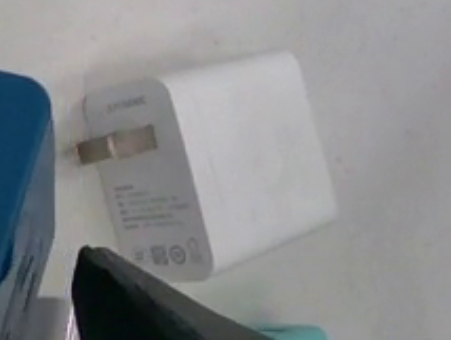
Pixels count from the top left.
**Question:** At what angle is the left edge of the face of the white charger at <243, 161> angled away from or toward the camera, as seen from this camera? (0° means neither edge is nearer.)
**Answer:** 52 deg toward the camera

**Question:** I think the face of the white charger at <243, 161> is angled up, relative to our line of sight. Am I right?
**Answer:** Yes

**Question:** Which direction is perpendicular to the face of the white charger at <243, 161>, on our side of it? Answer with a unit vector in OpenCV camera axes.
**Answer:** [0.76, -0.13, -0.63]

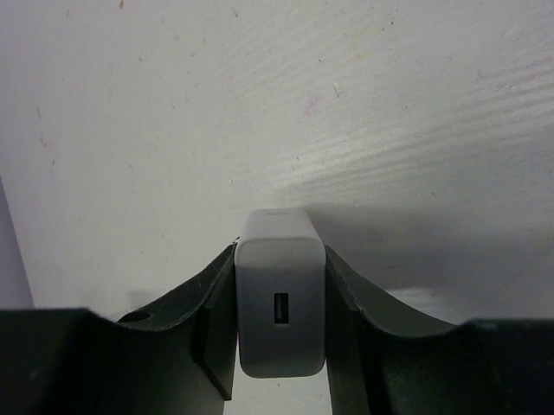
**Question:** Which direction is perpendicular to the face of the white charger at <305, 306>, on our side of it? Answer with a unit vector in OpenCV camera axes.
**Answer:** [0.00, 0.06, -1.00]

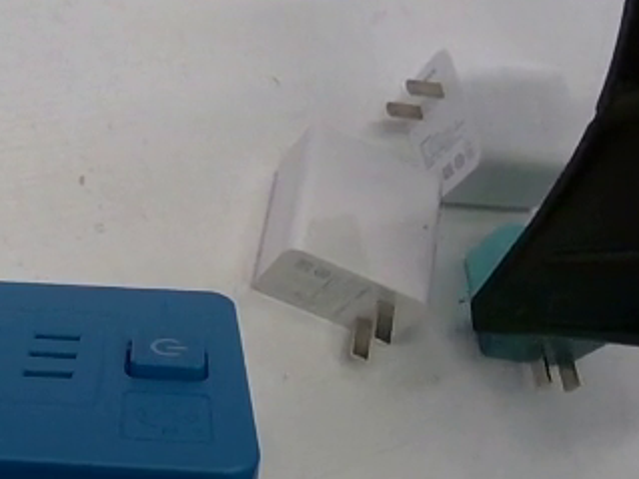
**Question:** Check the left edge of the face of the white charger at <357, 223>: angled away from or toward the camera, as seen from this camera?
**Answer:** Toward the camera

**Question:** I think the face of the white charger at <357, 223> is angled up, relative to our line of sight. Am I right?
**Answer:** Yes

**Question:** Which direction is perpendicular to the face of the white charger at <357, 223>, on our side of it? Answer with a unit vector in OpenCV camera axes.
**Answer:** [0.45, -0.54, -0.71]

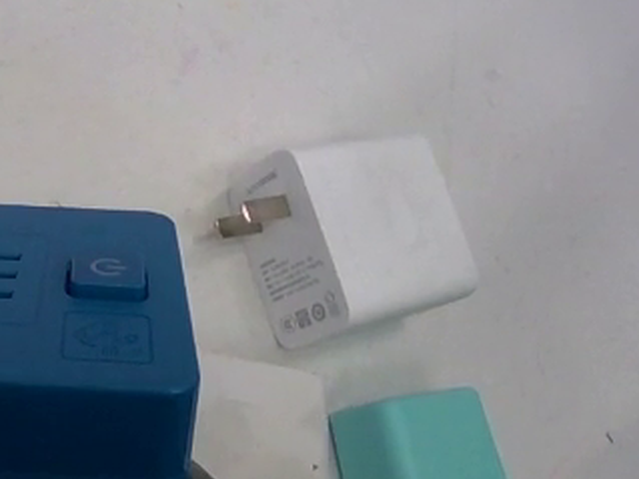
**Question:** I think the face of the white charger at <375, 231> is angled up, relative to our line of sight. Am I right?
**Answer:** Yes

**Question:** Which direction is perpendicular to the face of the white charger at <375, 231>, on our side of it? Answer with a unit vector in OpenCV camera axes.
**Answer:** [0.64, -0.34, -0.69]

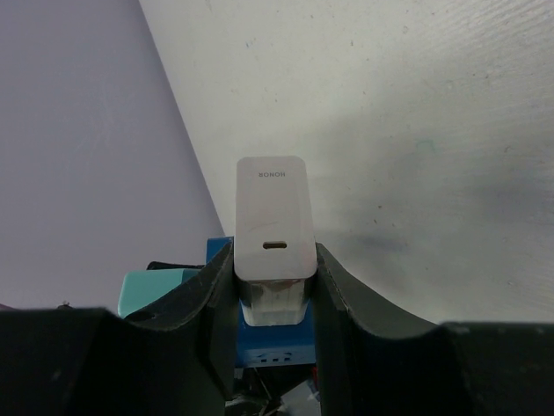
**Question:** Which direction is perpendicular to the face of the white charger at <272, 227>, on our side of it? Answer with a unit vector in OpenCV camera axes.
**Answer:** [0.04, -0.52, -0.85]

